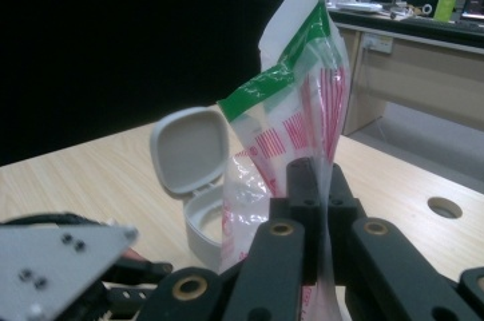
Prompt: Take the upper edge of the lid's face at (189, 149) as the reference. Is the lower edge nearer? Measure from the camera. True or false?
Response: false

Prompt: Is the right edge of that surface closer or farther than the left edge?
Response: farther

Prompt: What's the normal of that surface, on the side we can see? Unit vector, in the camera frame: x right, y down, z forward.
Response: (0.67, 0.42, -0.61)

